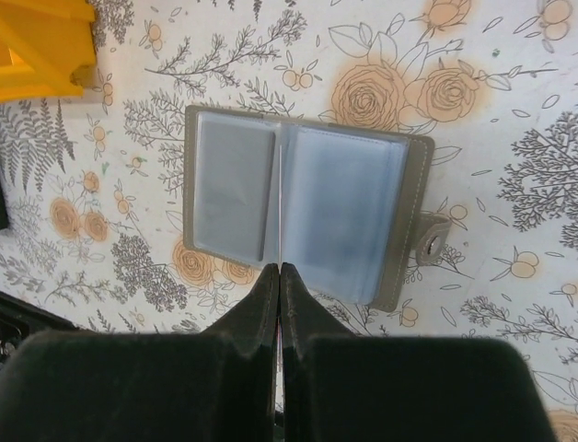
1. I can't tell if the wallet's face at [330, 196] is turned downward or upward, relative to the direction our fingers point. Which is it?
upward
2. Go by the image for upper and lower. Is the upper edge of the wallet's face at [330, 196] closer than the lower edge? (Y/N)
Y
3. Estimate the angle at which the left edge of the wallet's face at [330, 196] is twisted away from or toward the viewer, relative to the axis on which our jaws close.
away from the viewer by 28°
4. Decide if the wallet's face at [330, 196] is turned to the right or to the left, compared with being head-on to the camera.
to the left
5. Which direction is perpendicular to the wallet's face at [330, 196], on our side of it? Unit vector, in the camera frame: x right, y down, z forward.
[-0.45, 0.25, -0.86]
